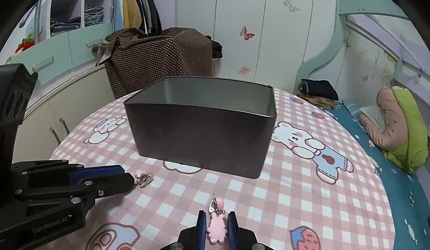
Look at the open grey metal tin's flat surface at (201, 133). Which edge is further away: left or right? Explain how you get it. Normal (right, down, forward): x=-0.25, y=0.48, z=-0.84
Result: left
